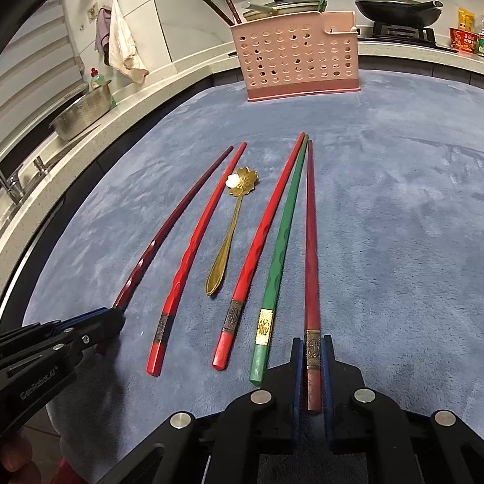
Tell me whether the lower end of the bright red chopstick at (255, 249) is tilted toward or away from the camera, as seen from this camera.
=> toward
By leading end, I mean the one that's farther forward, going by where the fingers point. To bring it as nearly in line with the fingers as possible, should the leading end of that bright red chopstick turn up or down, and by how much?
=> turn it 44° down
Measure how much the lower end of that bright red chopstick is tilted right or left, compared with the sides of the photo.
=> 20° left
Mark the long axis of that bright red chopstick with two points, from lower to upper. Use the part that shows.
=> (217, 369) and (304, 132)
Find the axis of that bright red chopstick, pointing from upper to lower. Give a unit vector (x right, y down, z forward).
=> x=-0.31, y=0.76, z=-0.58
